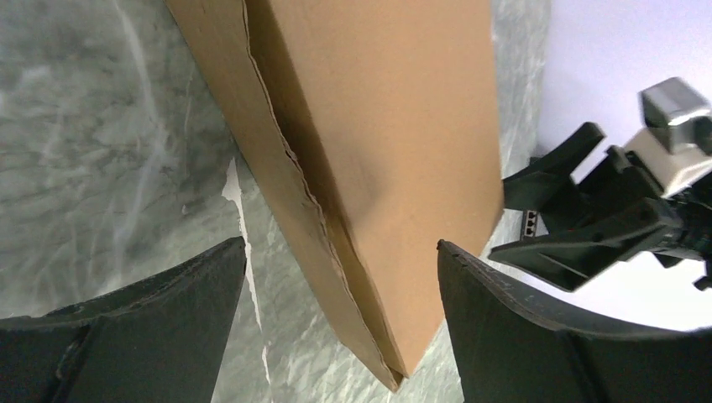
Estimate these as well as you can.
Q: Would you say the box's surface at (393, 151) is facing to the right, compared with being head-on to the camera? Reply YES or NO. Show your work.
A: Normal (right, down, forward): (0.76, 0.16, -0.63)
Result: YES
